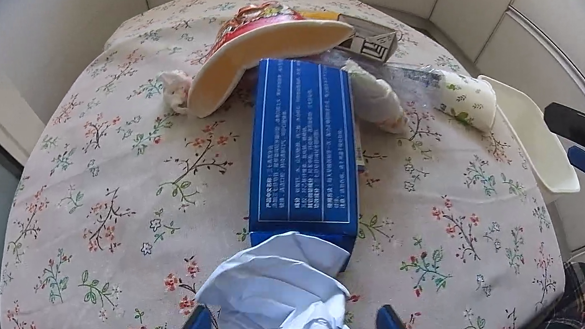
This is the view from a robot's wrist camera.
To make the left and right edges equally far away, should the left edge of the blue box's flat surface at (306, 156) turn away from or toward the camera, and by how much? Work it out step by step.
Normal (right, down, forward): (0.05, -0.32, -0.95)
Result: Turn it away from the camera by 6°.
